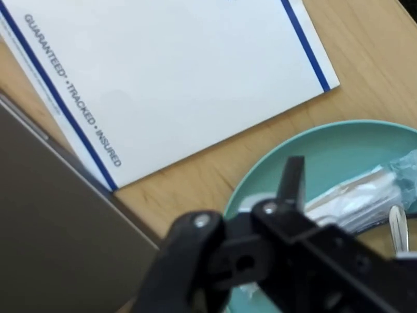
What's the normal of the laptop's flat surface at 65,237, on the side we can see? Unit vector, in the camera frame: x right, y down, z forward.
x=-0.24, y=0.28, z=-0.93
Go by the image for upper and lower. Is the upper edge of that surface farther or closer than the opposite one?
closer
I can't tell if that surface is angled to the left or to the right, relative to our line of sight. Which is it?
left
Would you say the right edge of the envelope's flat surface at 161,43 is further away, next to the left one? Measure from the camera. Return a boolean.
false
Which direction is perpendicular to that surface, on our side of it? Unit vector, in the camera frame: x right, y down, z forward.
x=-0.24, y=0.24, z=-0.94
